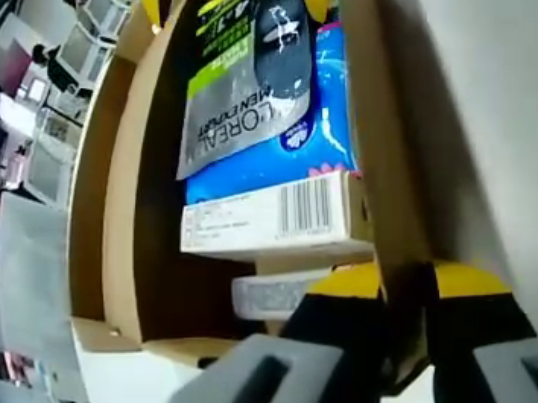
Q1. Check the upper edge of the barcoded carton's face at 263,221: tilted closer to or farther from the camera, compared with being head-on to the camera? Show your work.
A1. Normal (right, down, forward): x=-0.67, y=-0.19, z=-0.72
Result: Farther from the camera.

